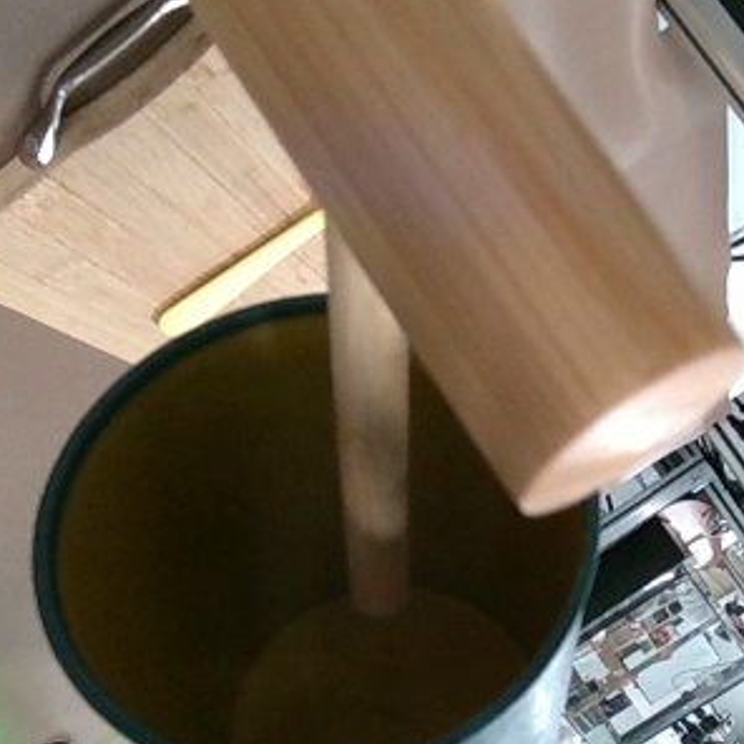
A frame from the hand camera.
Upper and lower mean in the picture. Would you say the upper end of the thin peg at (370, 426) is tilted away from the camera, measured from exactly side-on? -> no
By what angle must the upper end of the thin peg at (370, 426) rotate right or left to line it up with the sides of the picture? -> turn it 5 deg right
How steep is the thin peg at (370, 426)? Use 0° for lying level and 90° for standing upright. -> 13 deg
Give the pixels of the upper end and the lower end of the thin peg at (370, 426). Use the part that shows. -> (353, 223) and (386, 616)
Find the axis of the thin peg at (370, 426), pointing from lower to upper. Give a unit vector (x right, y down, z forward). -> [-0.04, -0.66, -0.75]
